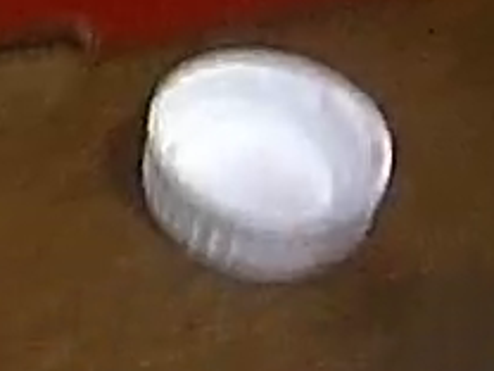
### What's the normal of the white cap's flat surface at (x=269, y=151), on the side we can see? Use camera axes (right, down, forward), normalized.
(0.26, -0.64, -0.72)

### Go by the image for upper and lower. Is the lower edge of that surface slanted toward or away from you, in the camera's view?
toward

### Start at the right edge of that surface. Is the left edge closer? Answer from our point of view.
yes

